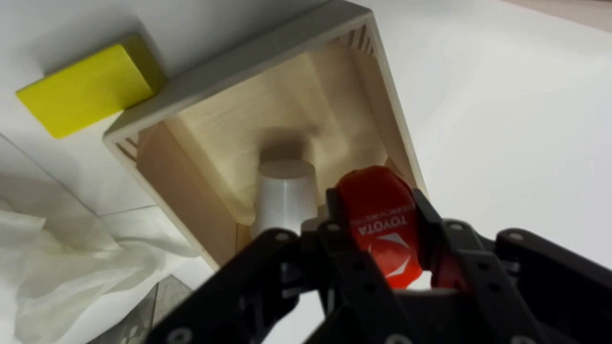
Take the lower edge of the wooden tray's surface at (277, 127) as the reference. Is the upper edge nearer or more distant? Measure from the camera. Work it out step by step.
Normal (right, down, forward): (0.17, 0.45, -0.88)
Result: Nearer
